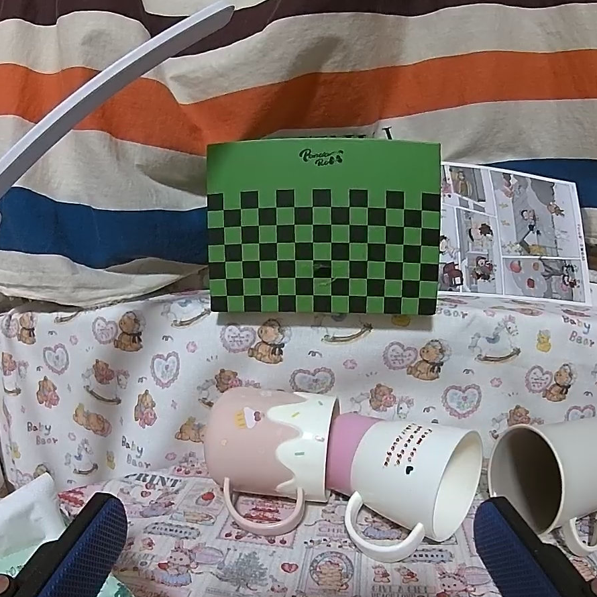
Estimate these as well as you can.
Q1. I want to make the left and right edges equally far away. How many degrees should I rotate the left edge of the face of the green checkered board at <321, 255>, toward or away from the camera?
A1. turn it 2 deg toward the camera

